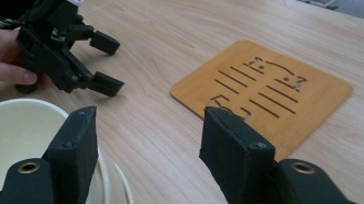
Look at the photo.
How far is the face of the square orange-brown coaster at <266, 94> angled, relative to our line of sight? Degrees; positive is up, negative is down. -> 44
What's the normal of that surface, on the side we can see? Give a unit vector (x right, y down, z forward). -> x=-0.02, y=-0.66, z=-0.75
